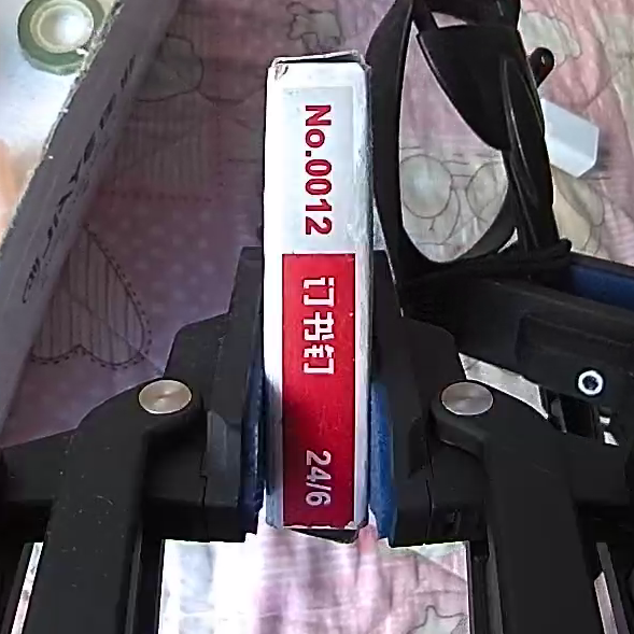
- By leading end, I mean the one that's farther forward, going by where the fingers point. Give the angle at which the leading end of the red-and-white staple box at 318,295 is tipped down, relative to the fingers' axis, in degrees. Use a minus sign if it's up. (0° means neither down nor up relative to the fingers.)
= -64
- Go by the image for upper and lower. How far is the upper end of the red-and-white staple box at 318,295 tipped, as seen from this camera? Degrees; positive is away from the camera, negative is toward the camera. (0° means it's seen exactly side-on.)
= -7
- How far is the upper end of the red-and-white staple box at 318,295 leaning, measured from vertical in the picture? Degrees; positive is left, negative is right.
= 0
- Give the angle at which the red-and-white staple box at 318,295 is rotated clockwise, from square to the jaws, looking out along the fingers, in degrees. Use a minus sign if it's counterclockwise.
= 0
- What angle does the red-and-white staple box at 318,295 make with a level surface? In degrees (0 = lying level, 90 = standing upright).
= 19 degrees
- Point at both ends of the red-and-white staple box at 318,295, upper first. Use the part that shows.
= 318,53 and 317,534
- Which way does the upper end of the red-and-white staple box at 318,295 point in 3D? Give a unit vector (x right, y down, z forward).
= [0.00, -0.99, -0.14]
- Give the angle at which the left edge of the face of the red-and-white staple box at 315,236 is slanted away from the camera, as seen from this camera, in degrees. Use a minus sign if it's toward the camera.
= 2
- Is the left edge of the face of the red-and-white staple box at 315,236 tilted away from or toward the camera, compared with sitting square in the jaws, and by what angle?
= 4 degrees away from the camera
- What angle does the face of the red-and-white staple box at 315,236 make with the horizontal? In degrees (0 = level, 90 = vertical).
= 25 degrees
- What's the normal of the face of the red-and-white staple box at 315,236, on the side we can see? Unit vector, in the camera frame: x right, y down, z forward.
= [-0.04, 0.11, -0.99]
